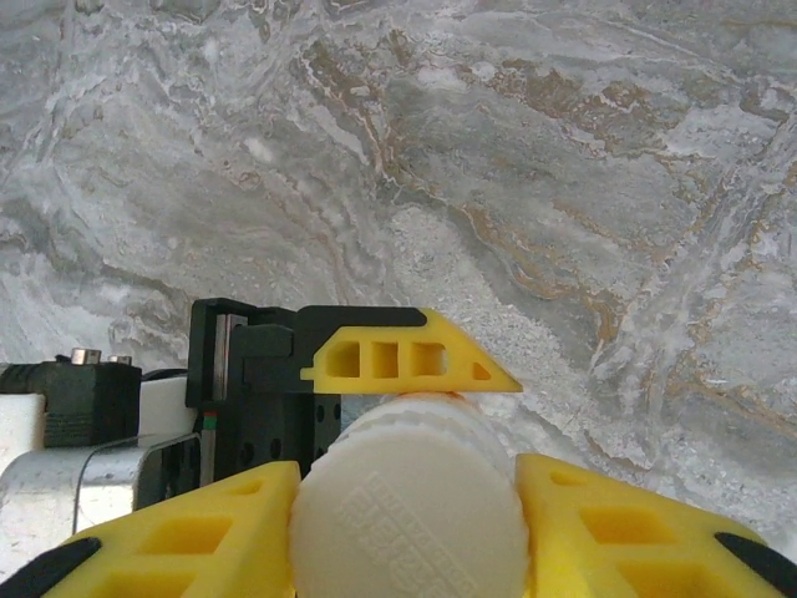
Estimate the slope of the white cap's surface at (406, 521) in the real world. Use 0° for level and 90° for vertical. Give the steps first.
Normal (right, down, forward): [-0.10, -0.20, -0.97]
Up: [-0.36, -0.06, -0.93]
Result: 17°
